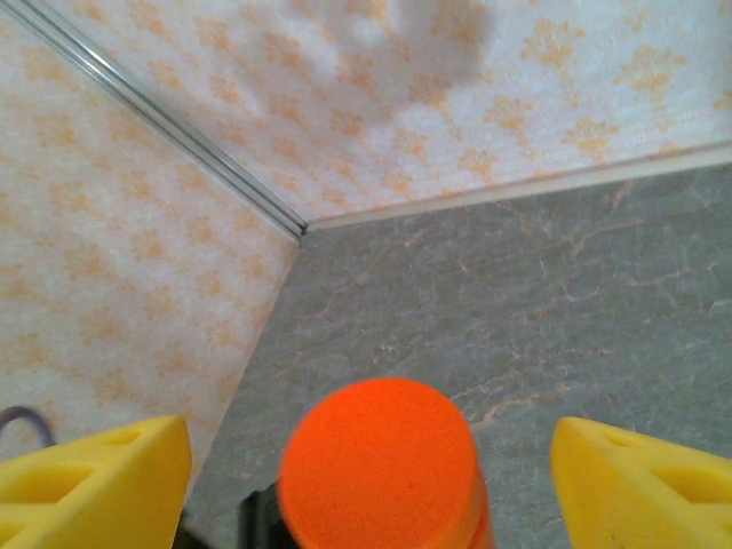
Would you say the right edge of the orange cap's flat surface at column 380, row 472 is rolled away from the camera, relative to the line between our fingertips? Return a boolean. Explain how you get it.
Normal (right, down, forward): (-0.18, -0.79, -0.59)
Line between the fingertips: (1.00, 0.00, -0.01)
Result: False

